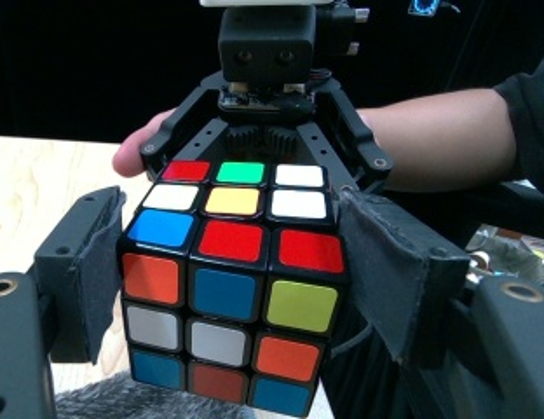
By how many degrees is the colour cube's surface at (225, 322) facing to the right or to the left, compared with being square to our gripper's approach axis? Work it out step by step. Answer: Normal (right, down, forward): (-0.06, 0.42, -0.91)
Fingers: (-0.20, -0.30, 0.93)
Result: 15 degrees to the left
